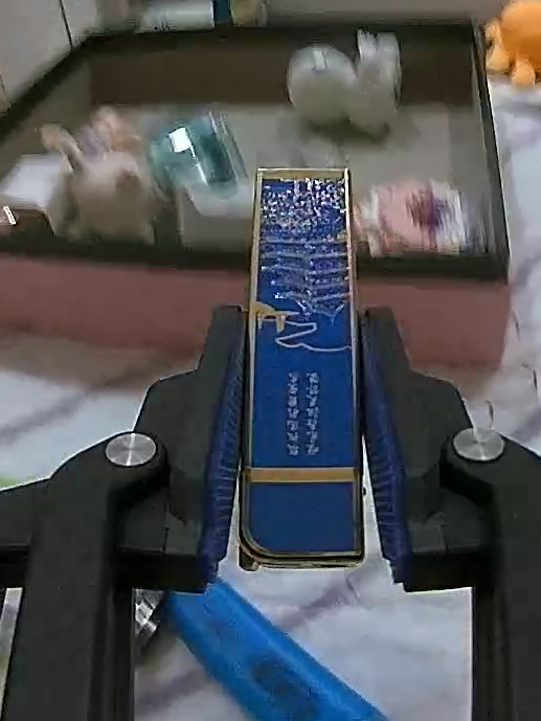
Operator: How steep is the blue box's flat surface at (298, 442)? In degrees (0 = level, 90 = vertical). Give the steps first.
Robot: Normal (right, down, forward): (-0.04, -0.41, -0.91)
Up: (-0.12, -0.63, -0.77)
Result: 16 degrees.
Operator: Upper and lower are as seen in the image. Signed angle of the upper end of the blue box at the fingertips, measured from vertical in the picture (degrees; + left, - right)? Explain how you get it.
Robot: Ends: upper (298, 169); lower (310, 567)
Result: 2
